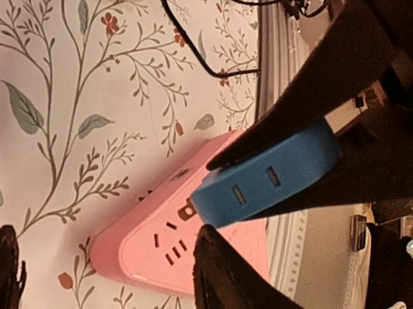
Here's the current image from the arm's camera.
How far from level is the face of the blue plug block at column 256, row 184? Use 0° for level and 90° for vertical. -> 71 deg
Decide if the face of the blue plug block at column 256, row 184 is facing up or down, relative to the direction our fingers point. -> Up
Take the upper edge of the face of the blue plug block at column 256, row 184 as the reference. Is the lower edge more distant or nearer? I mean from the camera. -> More distant
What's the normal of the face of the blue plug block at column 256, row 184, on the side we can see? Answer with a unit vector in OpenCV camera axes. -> [-0.26, 0.23, -0.94]
